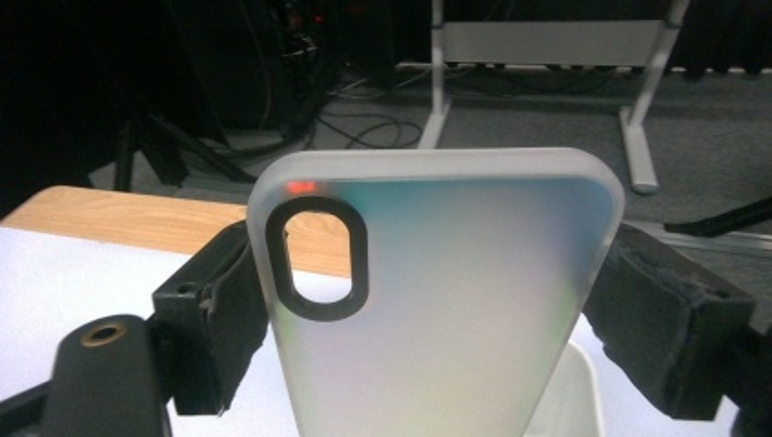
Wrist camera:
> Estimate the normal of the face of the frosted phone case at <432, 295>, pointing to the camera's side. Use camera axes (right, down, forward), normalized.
(0.05, 0.52, -0.86)
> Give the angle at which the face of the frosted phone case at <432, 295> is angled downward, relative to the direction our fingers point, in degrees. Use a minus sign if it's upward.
14
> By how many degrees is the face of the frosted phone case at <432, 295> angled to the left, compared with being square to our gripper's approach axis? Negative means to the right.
-2
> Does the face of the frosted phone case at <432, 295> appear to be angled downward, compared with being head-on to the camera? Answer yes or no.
yes
